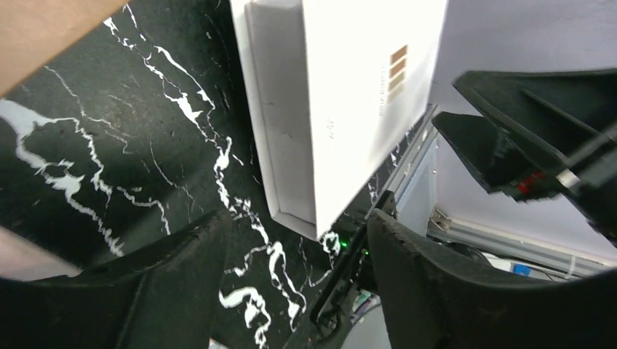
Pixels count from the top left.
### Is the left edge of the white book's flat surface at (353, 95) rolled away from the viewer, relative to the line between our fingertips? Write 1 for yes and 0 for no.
0

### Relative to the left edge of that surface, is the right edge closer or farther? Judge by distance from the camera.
farther

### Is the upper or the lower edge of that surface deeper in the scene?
lower

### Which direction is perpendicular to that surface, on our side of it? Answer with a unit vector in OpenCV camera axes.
(0.82, 0.31, -0.48)

